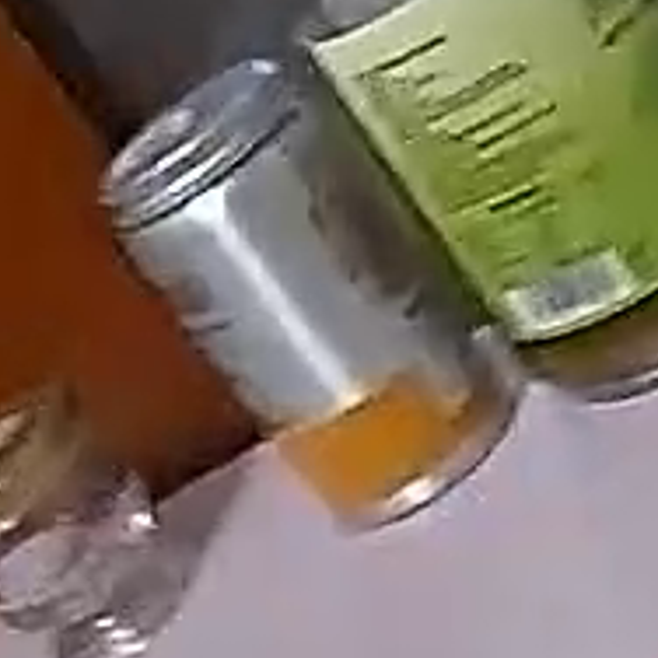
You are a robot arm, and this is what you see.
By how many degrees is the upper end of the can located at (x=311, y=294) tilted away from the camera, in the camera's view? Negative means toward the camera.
-16
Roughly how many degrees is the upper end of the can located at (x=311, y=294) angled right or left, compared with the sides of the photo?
left by 35 deg
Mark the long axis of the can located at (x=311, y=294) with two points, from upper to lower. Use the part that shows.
(x=177, y=99) and (x=447, y=490)
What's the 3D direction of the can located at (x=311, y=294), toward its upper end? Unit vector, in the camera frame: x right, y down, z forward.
x=-0.55, y=-0.78, z=-0.29
